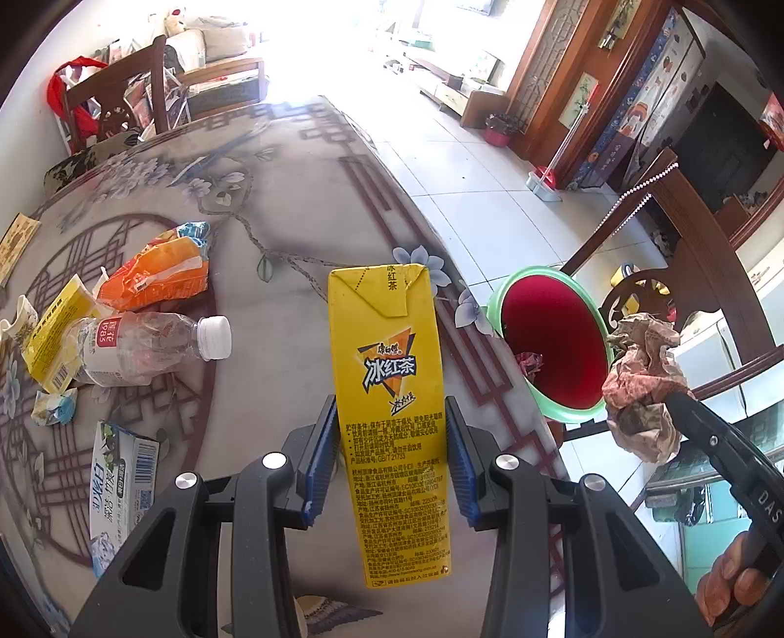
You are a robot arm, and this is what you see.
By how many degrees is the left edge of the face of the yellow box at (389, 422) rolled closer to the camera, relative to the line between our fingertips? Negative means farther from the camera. 10
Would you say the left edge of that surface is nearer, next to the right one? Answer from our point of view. Yes
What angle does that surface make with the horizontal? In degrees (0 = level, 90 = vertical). 18 degrees
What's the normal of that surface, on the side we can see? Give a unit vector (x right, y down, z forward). (0.20, -0.16, -0.97)
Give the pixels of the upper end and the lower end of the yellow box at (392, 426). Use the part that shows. (376, 265) and (410, 584)
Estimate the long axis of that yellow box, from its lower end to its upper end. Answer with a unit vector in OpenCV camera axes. (-0.10, -0.98, 0.14)
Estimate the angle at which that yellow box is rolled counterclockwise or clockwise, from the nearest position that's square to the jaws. 6 degrees counterclockwise
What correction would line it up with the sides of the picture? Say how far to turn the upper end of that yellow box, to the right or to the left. Turn it 6 degrees to the right
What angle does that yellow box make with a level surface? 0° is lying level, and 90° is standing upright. 18 degrees
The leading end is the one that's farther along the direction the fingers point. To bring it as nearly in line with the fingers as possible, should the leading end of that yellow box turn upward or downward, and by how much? Turn it 68 degrees downward
